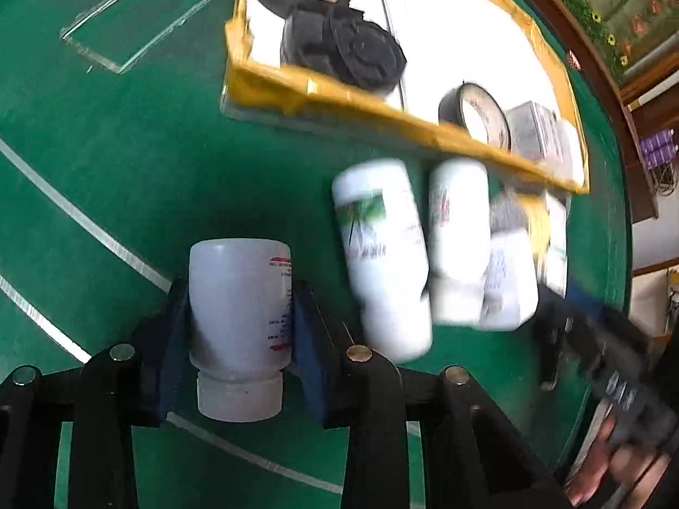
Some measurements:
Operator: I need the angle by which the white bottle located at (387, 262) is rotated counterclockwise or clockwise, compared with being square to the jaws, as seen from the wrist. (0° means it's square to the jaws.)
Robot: 12° counterclockwise
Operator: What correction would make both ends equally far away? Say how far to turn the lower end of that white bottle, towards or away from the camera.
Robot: Turn it 8° towards the camera
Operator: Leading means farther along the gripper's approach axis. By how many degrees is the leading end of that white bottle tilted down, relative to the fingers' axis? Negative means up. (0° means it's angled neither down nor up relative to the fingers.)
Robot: -66
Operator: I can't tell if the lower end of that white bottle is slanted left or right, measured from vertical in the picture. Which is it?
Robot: Right
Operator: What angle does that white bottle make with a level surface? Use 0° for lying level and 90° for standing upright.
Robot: 5°
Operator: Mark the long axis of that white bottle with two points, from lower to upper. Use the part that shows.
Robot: (400, 362) and (365, 163)
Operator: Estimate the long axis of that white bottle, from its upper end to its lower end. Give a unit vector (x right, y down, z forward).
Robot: [0.20, 0.98, 0.07]
